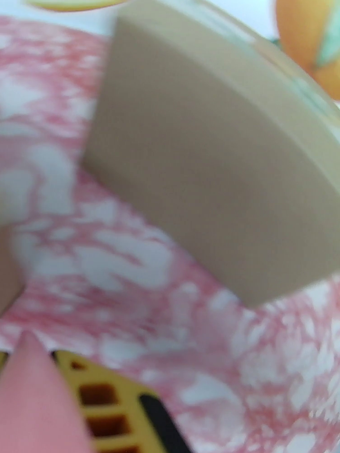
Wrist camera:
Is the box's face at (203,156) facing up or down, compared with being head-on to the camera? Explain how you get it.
Normal (right, down, forward): x=-0.47, y=0.69, z=-0.55
Result: Down.
